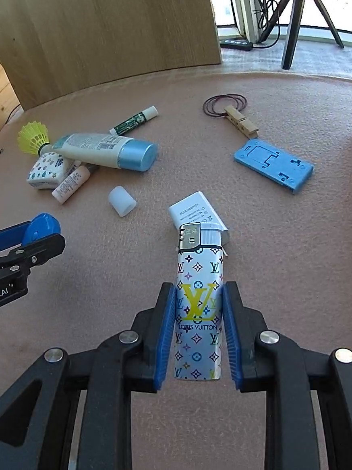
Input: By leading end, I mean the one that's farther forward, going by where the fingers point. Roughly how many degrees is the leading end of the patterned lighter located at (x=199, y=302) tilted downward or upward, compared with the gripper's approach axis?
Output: 53° up
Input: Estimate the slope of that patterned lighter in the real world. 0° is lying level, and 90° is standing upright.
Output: 6°
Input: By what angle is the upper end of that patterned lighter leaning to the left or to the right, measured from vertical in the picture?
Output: 0°
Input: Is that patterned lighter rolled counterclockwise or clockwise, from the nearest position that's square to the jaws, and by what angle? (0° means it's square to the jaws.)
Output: 0°
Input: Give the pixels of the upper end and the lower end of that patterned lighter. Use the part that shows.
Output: (x=199, y=222) and (x=198, y=380)
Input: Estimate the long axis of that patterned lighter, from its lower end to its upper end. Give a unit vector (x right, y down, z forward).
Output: (0.04, -0.94, 0.34)
